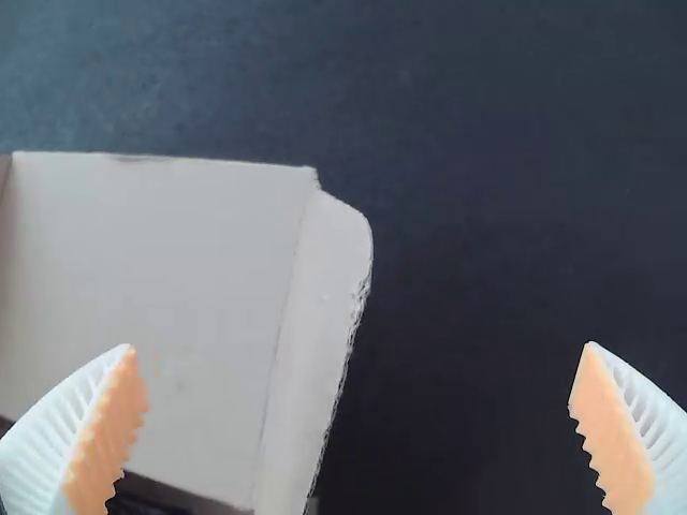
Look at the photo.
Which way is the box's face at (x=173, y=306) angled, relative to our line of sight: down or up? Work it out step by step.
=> Normal (right, down, forward): x=-0.18, y=-0.24, z=-0.95
Result: Up.
